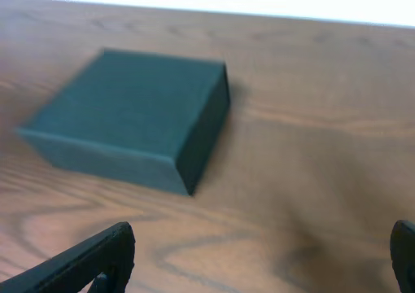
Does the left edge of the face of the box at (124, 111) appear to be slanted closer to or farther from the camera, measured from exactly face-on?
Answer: Farther
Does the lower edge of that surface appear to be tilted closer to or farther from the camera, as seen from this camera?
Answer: Closer
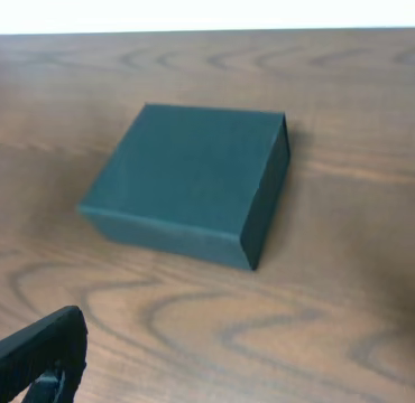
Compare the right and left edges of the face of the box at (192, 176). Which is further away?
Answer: Left
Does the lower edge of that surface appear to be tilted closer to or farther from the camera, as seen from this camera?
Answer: Closer
